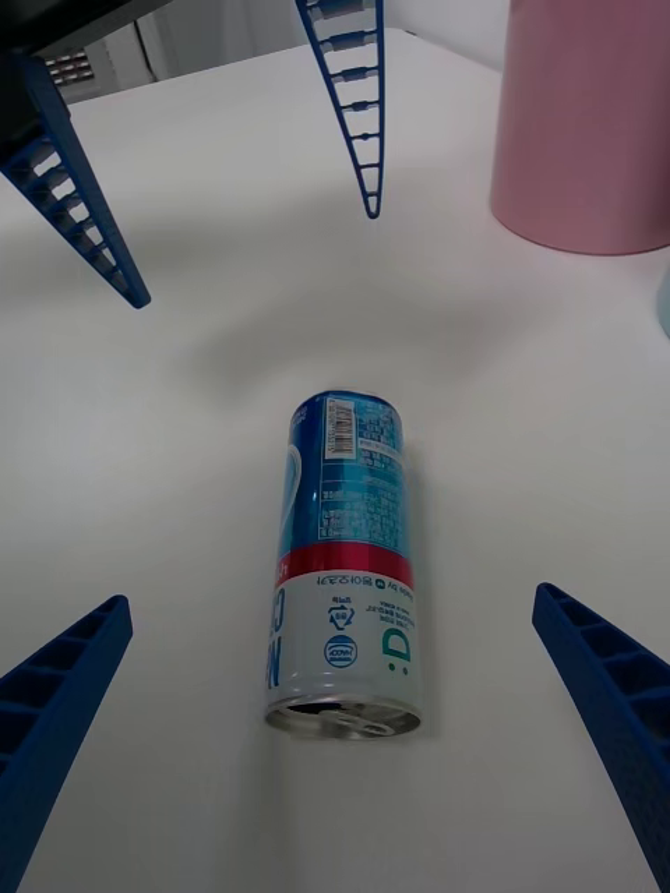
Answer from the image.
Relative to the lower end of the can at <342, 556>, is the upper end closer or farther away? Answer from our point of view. Farther away
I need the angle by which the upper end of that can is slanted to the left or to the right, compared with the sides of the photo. To the right by 2°
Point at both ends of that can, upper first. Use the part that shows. <348, 391> and <335, 738>
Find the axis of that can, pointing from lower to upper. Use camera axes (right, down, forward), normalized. (0.04, -0.78, 0.62)
